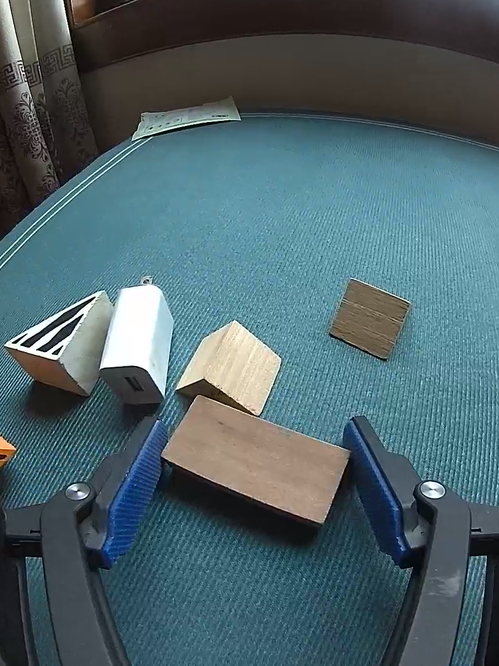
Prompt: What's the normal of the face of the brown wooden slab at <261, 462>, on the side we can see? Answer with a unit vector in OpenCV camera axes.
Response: x=-0.07, y=-0.60, z=-0.80

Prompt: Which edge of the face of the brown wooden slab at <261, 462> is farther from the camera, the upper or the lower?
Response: Upper

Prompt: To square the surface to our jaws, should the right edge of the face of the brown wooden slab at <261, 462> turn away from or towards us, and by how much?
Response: Turn it away from us by 3 degrees

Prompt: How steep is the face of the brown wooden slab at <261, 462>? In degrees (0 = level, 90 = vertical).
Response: 3 degrees

